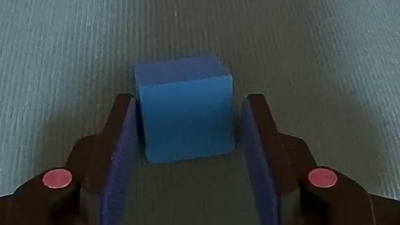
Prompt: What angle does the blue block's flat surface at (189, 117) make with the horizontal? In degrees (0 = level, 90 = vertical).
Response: 38 deg

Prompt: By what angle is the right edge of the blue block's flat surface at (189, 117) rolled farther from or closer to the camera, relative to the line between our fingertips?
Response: 1 deg farther

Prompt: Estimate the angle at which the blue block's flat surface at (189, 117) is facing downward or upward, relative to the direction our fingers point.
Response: 17 deg up

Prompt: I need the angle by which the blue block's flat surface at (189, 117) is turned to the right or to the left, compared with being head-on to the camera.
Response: 2 deg right

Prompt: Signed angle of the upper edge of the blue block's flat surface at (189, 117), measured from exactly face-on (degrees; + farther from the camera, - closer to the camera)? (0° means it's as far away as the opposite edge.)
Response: -15

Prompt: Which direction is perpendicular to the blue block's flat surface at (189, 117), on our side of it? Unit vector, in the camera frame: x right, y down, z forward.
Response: x=0.05, y=0.25, z=-0.97

